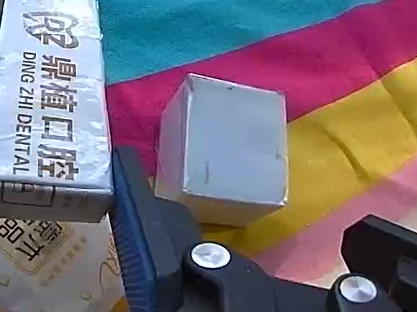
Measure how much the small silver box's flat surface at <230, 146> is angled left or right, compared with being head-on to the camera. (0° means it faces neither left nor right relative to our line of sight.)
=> 26 deg right
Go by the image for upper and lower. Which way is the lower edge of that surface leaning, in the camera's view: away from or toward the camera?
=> toward
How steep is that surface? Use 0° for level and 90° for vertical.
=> 3 deg
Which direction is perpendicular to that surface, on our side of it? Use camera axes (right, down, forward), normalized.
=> [0.37, -0.33, -0.87]
